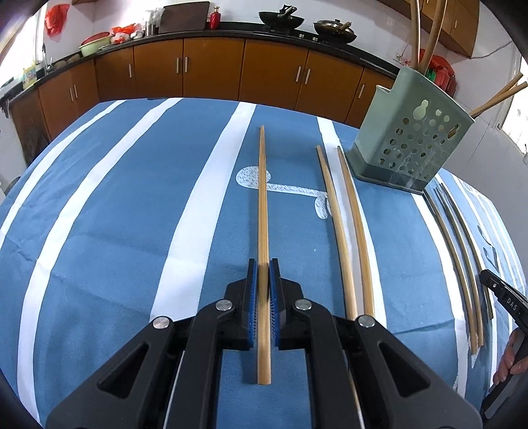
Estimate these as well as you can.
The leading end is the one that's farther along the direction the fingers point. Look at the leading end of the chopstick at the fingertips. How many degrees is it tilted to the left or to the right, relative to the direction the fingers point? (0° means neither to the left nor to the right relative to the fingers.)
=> 0 degrees
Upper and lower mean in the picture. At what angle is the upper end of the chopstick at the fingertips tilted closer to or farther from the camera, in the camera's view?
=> 43 degrees farther from the camera
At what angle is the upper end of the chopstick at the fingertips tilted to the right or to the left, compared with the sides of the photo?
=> 0 degrees
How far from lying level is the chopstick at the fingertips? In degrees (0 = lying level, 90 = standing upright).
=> 0 degrees
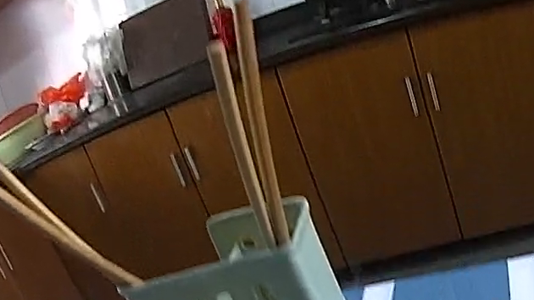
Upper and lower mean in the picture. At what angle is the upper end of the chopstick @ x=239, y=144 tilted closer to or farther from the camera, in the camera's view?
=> 41 degrees closer to the camera
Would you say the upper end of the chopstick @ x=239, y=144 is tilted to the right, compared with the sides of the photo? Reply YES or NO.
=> NO
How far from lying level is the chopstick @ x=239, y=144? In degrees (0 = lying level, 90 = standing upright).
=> 63 degrees
